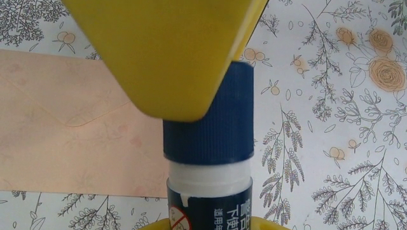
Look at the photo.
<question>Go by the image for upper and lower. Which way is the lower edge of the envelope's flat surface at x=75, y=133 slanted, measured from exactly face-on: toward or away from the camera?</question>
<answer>Toward the camera</answer>
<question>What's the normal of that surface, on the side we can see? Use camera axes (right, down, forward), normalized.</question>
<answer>[0.10, -0.40, -0.91]</answer>
